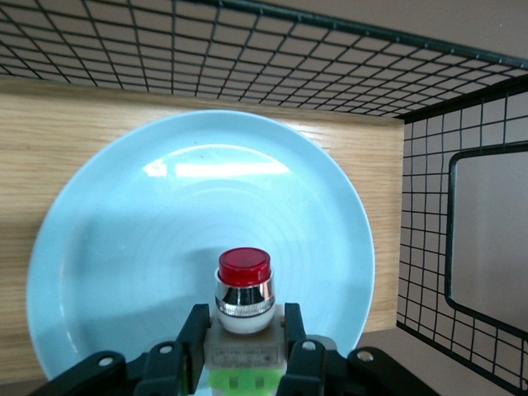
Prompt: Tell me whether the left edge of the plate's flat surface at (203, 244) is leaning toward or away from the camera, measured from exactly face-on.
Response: Toward the camera

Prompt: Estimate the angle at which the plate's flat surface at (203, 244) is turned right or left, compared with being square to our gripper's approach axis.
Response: Right by 21 degrees

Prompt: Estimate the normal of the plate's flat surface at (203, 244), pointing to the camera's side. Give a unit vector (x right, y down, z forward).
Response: x=0.35, y=0.05, z=-0.94

